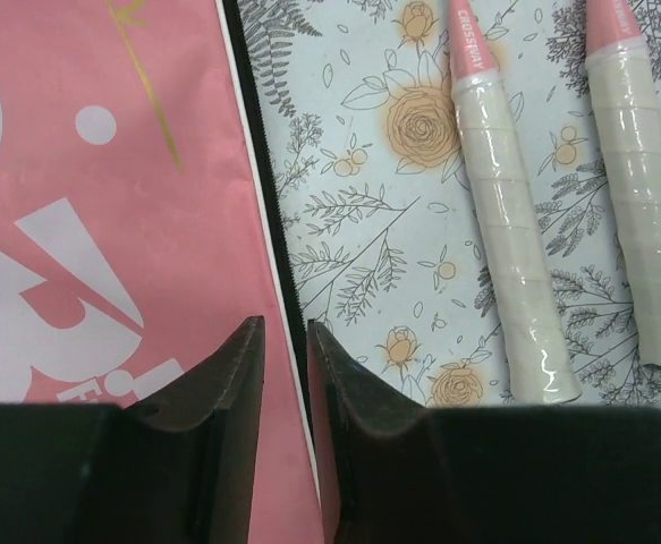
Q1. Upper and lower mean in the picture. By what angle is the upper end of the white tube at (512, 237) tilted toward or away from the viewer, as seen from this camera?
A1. 1° toward

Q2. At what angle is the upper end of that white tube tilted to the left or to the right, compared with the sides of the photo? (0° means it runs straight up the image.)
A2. 12° left

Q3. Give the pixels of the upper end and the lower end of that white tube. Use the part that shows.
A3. (475, 74) and (547, 403)

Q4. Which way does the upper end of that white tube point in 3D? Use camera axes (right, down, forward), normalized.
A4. [-0.21, -0.98, -0.01]

